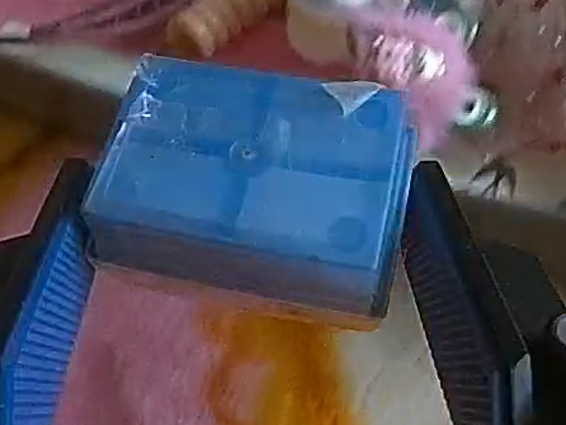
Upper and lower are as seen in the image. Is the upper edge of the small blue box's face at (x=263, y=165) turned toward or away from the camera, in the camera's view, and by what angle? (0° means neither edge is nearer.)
25 degrees away from the camera
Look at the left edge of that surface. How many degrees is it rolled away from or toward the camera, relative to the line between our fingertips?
6 degrees away from the camera
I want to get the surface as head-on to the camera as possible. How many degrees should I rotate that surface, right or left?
turn it 6 degrees right
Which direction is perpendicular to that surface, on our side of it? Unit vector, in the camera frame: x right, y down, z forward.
[-0.07, -0.37, -0.93]
